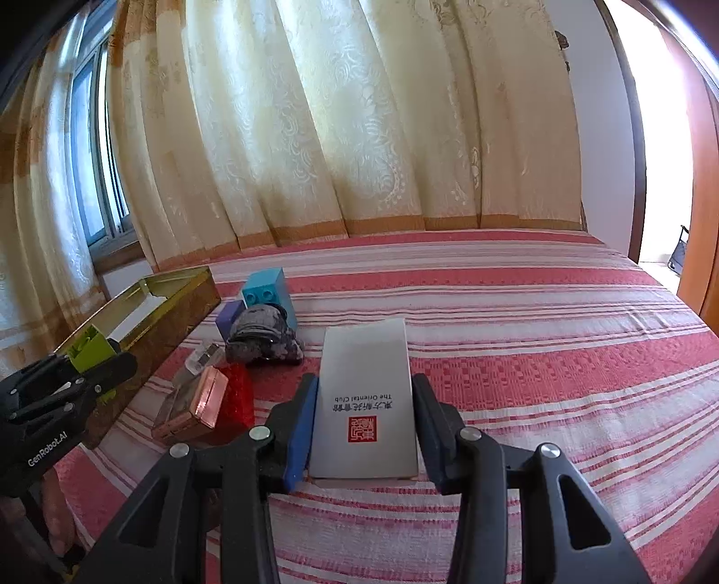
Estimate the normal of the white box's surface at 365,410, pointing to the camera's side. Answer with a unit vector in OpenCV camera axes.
(-0.13, -0.76, -0.64)
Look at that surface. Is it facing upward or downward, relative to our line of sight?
up
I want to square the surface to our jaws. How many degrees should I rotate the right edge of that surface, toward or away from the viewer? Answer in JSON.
{"turn": "away", "degrees": 7}
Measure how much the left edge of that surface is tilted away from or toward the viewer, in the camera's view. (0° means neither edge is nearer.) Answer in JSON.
{"direction": "away", "degrees": 8}
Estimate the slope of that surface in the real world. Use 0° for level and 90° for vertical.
13 degrees
